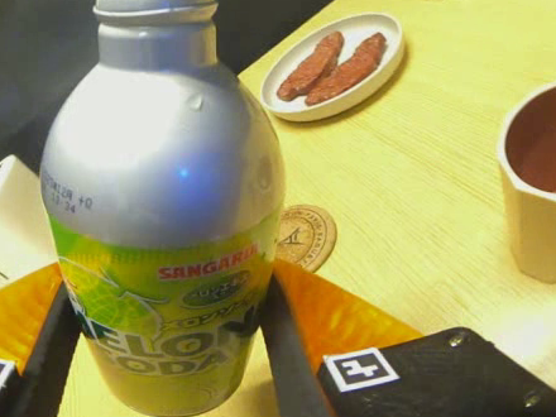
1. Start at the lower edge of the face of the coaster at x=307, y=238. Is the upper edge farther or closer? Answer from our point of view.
farther
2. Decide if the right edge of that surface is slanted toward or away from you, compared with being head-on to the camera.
toward
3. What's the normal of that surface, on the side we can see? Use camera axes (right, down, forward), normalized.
x=-0.50, y=-0.55, z=-0.67
